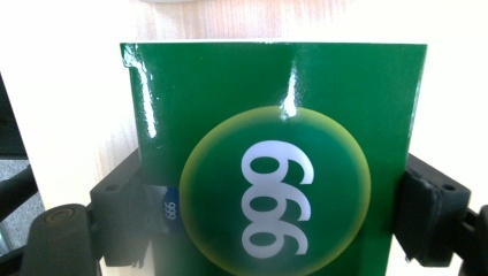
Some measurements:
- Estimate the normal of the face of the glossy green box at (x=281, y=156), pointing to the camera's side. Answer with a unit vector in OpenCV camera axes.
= (-0.01, 0.23, -0.97)
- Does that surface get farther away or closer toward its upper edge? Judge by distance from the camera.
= Closer
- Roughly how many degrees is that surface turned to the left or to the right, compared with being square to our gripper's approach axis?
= Left by 1 deg
